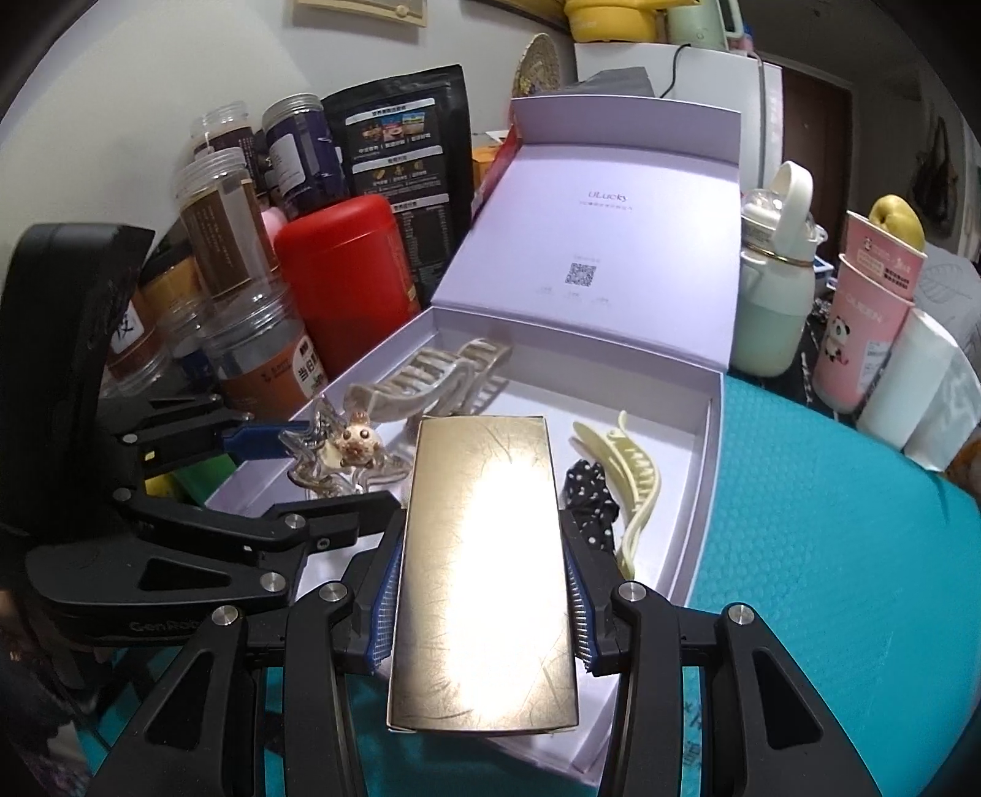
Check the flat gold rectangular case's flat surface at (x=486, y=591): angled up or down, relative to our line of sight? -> Up.
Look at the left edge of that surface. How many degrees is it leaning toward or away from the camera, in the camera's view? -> Away by 2°.
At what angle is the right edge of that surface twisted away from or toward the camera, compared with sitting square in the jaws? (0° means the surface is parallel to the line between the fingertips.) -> Toward by 3°.
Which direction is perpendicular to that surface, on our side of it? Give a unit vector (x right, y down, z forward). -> [-0.03, -0.70, -0.71]
